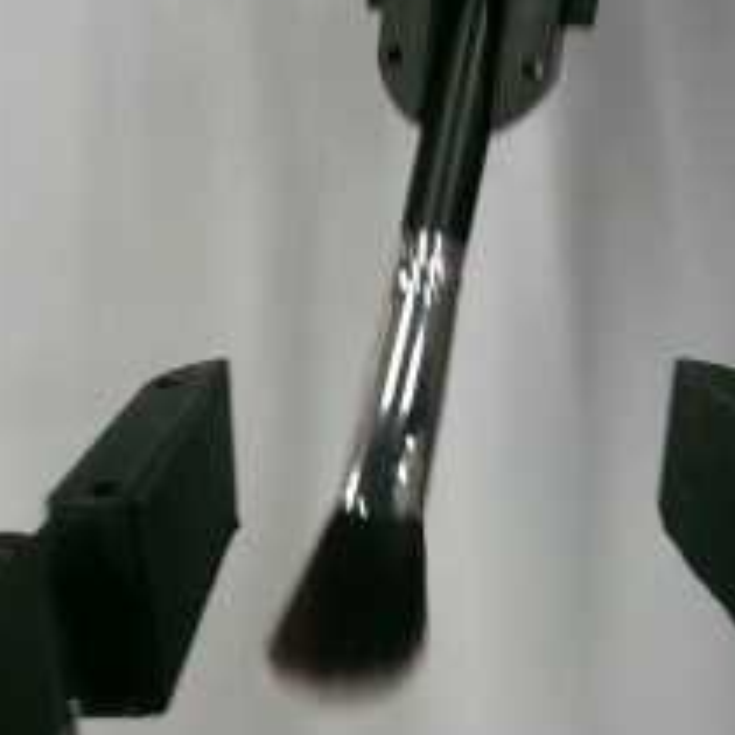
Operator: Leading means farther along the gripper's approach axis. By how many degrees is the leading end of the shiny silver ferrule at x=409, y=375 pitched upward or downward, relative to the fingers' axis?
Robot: 72 degrees upward
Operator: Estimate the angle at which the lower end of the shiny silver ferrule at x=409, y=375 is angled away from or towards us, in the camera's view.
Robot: 0 degrees
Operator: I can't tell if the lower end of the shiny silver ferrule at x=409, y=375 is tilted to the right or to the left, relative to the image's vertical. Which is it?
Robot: to the left
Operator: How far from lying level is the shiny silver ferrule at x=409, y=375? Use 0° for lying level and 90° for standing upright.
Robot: 5 degrees
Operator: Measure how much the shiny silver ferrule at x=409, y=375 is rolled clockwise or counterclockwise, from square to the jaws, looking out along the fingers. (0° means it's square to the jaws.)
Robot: 11 degrees clockwise
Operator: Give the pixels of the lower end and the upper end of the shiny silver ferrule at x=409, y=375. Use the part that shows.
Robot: x=382, y=520 and x=436, y=232
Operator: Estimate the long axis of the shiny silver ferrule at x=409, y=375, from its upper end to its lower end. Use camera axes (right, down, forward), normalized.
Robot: x=-0.19, y=0.98, z=0.00
